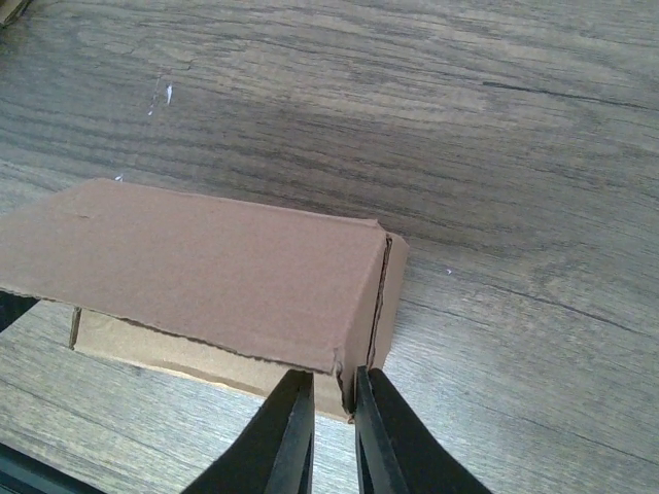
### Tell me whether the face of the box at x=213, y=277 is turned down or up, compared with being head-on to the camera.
up

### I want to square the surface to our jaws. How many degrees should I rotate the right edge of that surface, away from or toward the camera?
turn it toward the camera by 3 deg

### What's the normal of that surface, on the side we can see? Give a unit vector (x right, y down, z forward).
[0.04, -0.83, -0.56]

